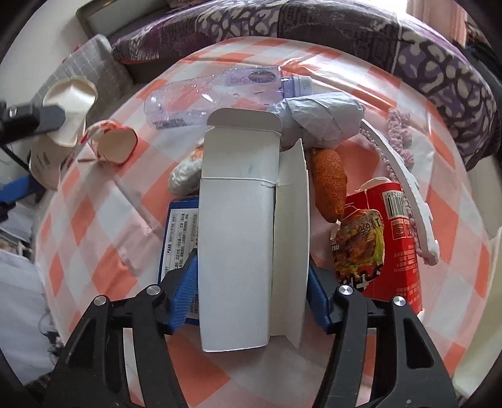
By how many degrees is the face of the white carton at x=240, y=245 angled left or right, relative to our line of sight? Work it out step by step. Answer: Normal (right, down, forward): x=0.16, y=-0.26, z=-0.95
Result: Right by 6°.
